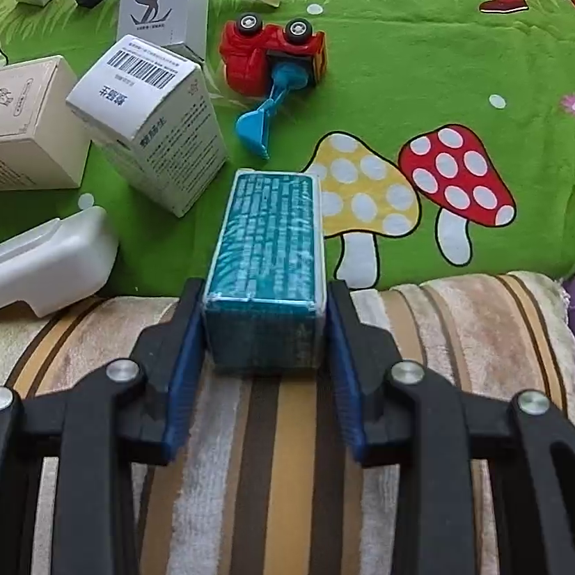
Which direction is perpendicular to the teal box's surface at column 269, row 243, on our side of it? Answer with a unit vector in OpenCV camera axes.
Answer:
(0.04, -0.70, -0.72)
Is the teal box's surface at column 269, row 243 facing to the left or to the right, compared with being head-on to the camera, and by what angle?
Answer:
1° to the right.
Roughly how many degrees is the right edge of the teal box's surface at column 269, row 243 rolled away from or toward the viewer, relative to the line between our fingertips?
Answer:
0°.
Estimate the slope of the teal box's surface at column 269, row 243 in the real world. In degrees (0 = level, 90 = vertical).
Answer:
32°.
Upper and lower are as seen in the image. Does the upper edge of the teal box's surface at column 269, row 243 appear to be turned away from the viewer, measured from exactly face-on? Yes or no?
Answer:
Yes.
